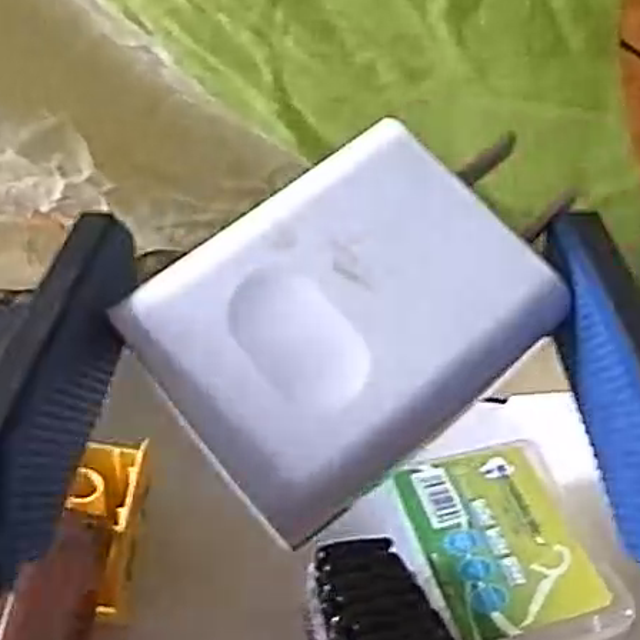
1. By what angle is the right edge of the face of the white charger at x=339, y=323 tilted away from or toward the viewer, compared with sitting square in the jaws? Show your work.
Normal (right, down, forward): (0.00, -0.30, -0.95)
Line between the fingertips: (1.00, 0.00, 0.00)
Result: 0°
